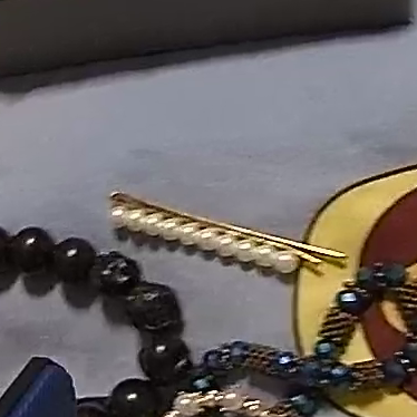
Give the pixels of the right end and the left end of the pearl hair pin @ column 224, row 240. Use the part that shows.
column 342, row 269 and column 107, row 210

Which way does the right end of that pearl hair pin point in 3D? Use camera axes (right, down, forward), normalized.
x=0.91, y=0.22, z=-0.35

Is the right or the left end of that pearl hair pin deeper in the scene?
the left end

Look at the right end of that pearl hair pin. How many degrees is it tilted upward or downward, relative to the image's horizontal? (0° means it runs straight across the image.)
14° downward

